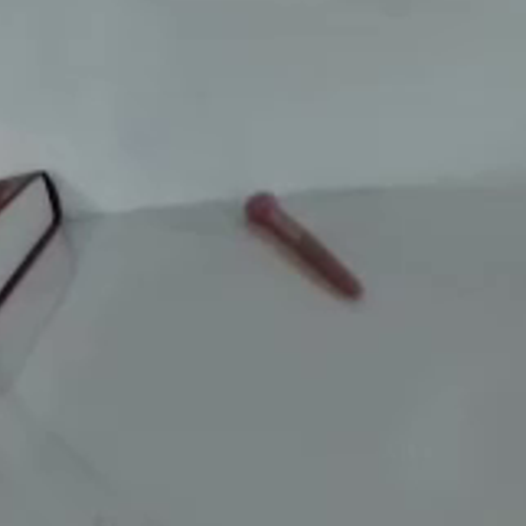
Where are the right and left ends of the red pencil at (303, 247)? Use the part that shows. (359, 297) and (247, 200)
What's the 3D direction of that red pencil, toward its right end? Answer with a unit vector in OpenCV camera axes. (0.44, 0.46, -0.77)
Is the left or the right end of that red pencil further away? Left
